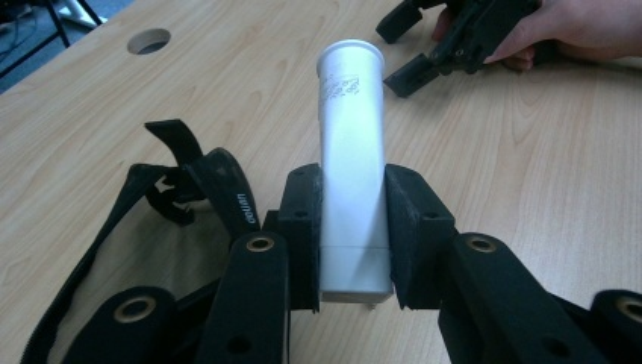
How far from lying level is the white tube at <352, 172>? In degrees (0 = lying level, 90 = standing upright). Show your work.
Ends: upper <350, 39>; lower <354, 302>
Axis, lower to upper (right, down, forward): x=0.03, y=-0.91, z=0.42
Up: x=-0.08, y=-0.55, z=-0.83
Result: 8°.
